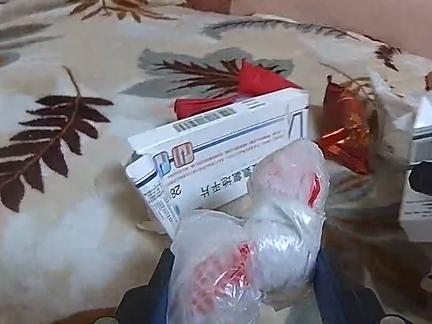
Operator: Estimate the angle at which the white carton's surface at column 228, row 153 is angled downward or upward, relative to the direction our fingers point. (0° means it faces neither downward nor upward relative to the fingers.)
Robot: Downward by 6°.
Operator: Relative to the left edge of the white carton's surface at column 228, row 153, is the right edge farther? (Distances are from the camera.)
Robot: Yes.
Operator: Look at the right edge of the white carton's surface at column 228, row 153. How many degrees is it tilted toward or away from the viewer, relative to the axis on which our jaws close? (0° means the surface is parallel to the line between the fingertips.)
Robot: Away from the viewer by 35°.
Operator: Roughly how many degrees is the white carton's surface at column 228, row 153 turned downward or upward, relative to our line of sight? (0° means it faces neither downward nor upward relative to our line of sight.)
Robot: Downward by 18°.
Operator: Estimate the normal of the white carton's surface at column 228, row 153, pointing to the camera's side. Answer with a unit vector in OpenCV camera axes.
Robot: x=0.51, y=0.28, z=-0.81
